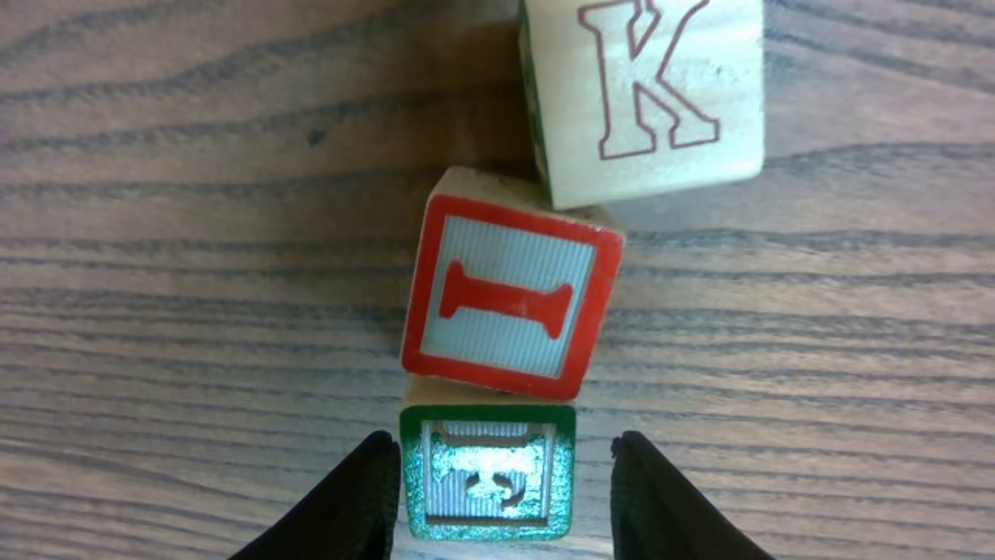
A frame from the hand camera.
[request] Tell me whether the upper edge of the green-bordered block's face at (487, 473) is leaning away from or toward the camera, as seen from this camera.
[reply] toward the camera
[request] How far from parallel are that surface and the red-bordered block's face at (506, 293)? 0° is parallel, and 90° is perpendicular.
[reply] 4°
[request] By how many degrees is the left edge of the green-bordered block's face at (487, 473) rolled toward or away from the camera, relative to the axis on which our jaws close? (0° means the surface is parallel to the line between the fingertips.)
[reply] 0°
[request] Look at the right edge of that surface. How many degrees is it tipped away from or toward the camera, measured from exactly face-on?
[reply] toward the camera by 1°
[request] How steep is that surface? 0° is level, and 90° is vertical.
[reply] 6°
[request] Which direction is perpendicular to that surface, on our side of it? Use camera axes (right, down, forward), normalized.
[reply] x=0.00, y=0.23, z=-0.97
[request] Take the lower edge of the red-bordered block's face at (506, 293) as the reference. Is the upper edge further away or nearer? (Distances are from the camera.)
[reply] nearer
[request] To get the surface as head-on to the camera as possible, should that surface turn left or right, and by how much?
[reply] turn it left by 1°
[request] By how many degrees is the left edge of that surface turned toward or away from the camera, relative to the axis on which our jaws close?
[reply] 0°
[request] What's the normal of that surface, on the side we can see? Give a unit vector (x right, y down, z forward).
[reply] x=-0.01, y=0.30, z=-0.95
